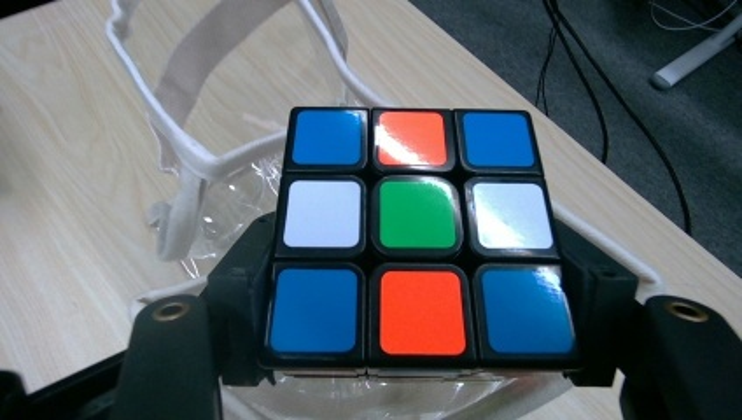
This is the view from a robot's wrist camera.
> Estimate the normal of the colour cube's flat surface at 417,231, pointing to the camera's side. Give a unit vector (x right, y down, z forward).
[0.01, -0.47, -0.88]
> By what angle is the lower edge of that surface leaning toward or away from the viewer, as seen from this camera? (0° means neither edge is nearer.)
toward by 25 deg
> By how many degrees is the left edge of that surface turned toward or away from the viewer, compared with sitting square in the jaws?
0 deg
